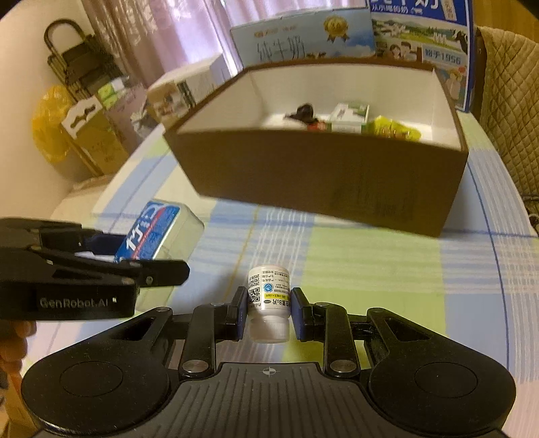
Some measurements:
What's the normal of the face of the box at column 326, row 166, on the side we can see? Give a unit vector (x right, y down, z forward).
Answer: [-0.41, 0.76, -0.50]
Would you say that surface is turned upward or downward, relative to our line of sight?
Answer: Down
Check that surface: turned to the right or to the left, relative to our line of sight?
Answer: Left
